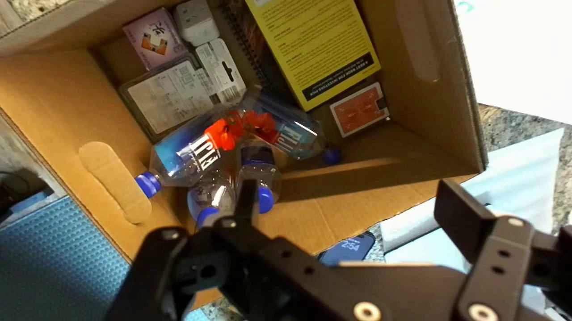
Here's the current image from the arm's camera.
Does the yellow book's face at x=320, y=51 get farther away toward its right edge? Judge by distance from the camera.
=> yes
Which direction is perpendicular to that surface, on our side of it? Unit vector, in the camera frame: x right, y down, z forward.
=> [0.11, 0.37, -0.92]
